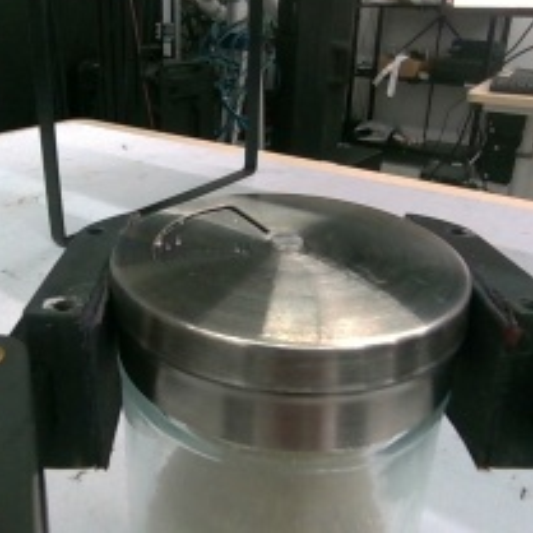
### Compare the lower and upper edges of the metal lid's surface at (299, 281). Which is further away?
Upper

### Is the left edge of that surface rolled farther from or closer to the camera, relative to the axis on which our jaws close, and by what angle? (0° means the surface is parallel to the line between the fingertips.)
Closer by 1°

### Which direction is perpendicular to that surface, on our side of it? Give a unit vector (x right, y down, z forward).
[0.06, -0.87, -0.48]

